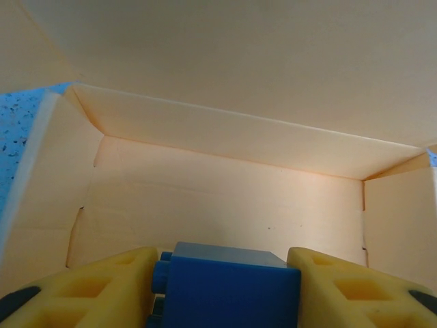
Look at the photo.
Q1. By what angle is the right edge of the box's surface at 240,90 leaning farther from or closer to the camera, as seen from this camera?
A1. closer by 6°

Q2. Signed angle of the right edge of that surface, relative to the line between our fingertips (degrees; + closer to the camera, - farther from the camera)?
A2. 6

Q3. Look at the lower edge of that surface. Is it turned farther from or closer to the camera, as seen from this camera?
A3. farther

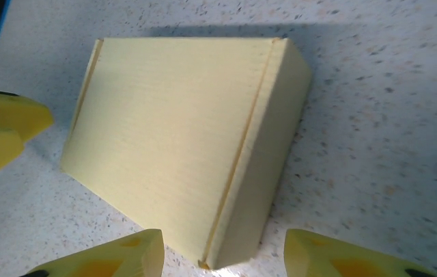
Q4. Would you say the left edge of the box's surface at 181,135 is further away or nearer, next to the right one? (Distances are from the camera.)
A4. further away

